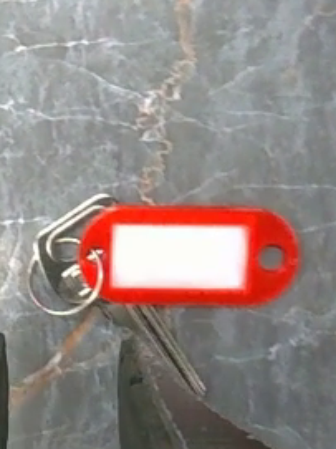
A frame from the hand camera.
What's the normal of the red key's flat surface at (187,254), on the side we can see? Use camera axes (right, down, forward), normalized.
x=0.09, y=0.08, z=-0.99

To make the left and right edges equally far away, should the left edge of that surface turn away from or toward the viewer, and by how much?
turn it away from the viewer by 7 degrees

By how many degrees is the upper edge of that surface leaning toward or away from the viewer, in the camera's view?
toward by 7 degrees

